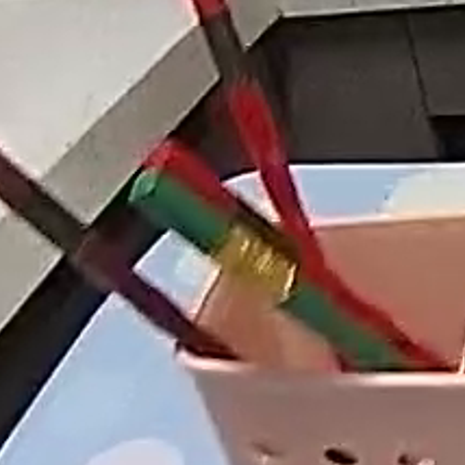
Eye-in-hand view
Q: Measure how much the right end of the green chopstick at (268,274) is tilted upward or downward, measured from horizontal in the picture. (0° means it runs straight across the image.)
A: 36 deg downward
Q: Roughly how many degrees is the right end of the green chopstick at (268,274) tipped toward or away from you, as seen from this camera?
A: 30 deg away from me
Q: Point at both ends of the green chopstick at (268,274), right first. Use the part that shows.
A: (402,372) and (134,174)
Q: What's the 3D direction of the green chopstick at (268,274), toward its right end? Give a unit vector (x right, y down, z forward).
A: (0.71, 0.53, 0.46)
